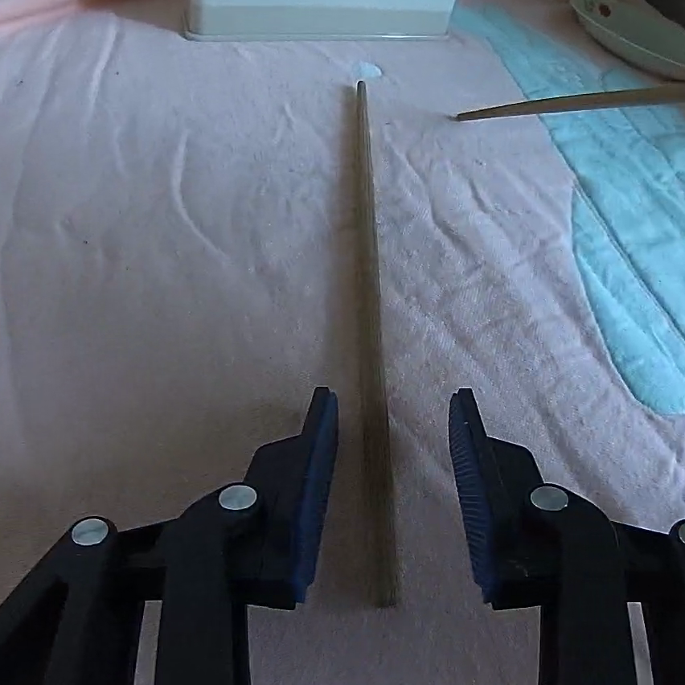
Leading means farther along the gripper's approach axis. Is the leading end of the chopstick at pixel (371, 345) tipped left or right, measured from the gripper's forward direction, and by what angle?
4° left

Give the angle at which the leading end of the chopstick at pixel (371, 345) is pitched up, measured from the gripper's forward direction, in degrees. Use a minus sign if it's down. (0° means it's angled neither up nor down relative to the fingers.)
34

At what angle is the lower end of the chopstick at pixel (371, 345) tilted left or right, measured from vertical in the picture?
3° right

